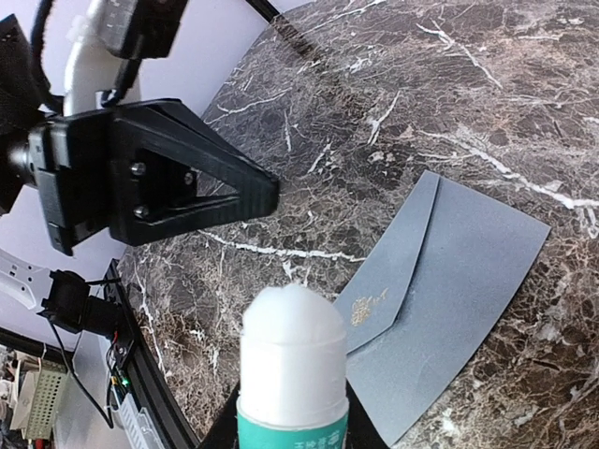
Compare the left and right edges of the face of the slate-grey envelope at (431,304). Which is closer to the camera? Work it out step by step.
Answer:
Normal (right, down, forward): [-0.60, -0.42, -0.68]
Result: Right
